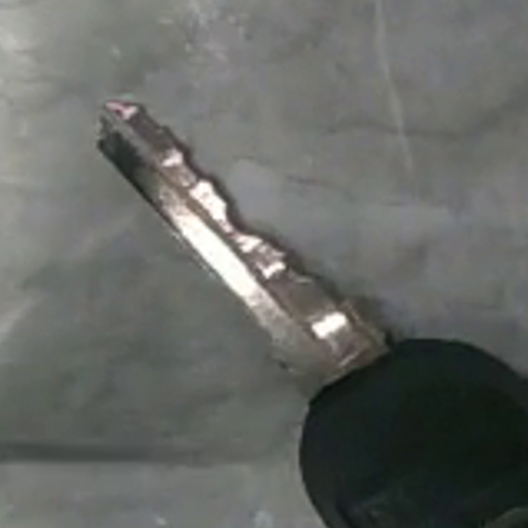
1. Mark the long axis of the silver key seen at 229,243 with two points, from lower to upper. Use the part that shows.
356,377 and 100,108
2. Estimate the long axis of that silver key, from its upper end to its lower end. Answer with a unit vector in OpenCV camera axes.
[0.67, 0.70, 0.25]
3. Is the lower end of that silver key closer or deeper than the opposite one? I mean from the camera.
Deeper
